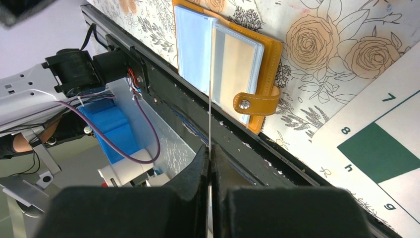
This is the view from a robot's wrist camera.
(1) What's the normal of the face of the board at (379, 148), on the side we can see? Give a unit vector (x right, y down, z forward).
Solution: (-0.77, 0.41, -0.48)
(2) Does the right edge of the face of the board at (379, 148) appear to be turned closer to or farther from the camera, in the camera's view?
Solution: Closer.
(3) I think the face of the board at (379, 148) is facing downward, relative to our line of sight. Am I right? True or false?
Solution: True.
